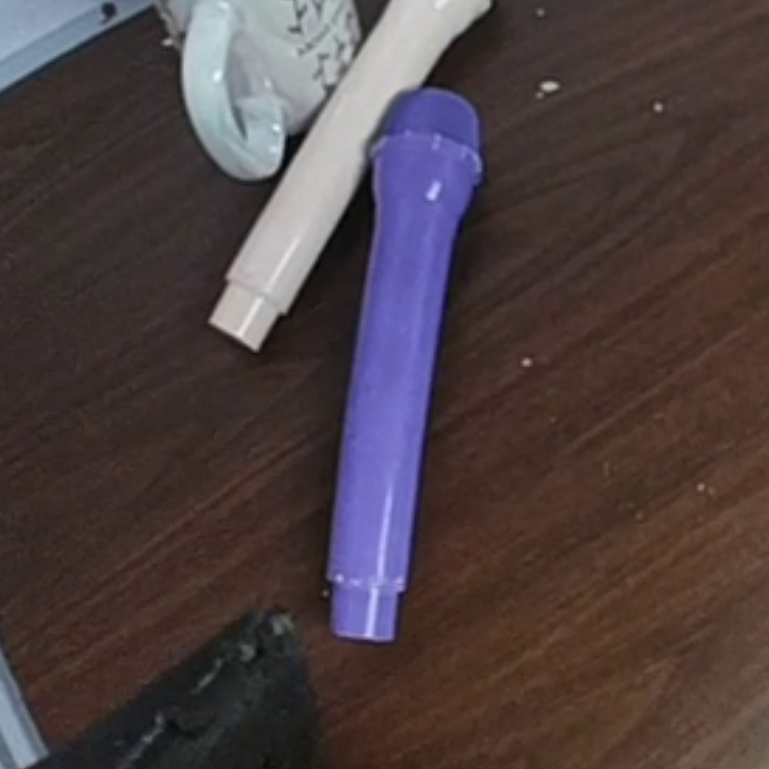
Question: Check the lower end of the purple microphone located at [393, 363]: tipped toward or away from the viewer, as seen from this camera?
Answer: Toward the viewer

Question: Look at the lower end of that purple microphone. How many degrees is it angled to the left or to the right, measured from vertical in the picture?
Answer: 8 deg to the left

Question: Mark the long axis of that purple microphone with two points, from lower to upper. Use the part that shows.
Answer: [363, 640] and [438, 90]

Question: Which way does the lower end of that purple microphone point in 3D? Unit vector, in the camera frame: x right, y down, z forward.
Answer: [-0.14, 0.97, -0.21]

